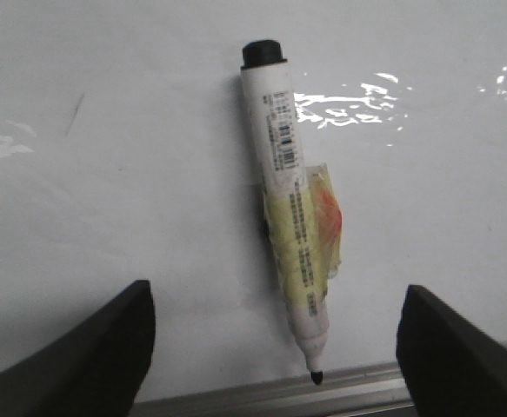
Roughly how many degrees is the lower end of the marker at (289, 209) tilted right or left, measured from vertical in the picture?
Right by 10°.
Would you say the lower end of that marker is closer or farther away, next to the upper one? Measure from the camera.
Farther away.
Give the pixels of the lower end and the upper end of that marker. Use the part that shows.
(321, 383) and (258, 41)
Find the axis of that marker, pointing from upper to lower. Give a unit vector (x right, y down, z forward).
[0.19, 0.93, 0.30]
